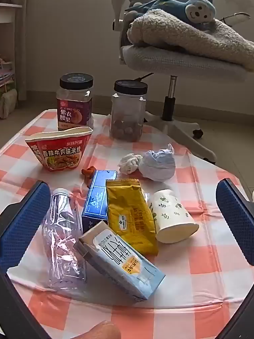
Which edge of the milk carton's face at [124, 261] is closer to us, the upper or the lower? the lower edge
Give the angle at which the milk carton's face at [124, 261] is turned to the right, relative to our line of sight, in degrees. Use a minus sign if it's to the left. 25
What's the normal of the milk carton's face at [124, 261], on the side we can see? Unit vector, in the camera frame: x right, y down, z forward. [0.41, -0.63, -0.65]
